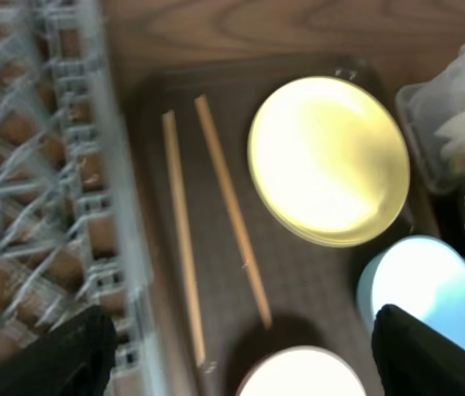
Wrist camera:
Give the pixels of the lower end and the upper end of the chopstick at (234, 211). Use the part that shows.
(270, 327) and (198, 96)
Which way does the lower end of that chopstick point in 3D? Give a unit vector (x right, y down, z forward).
x=0.29, y=0.95, z=-0.13
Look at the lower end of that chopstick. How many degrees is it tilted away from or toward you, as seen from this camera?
6 degrees toward me.
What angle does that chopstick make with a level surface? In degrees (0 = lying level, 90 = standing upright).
0 degrees.
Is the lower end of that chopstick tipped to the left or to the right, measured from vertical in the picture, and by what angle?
17 degrees to the right.
